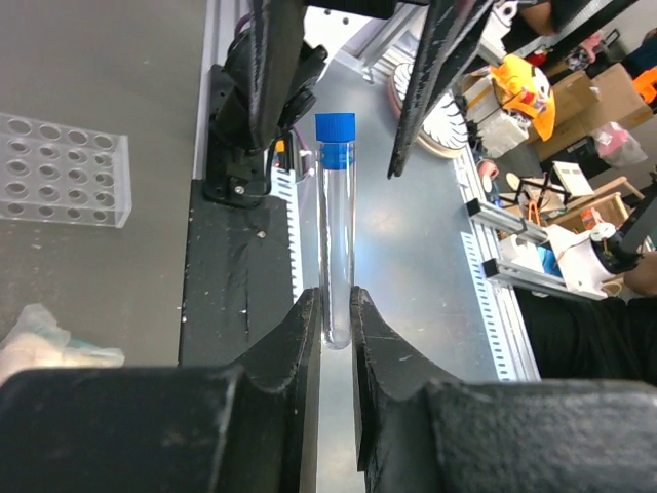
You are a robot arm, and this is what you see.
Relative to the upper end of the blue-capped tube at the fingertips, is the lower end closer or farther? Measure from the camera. farther
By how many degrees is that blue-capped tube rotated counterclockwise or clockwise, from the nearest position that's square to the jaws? counterclockwise by 1°
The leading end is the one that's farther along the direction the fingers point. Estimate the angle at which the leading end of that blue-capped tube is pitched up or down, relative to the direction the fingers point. up by 60°
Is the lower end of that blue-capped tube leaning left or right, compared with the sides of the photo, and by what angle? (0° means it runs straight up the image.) right by 1°
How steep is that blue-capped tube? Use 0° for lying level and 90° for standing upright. 37°
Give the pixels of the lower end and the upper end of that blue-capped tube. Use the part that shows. (338, 348) and (334, 113)
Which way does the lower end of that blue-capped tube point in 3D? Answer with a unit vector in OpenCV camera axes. [0.02, 0.94, 0.33]
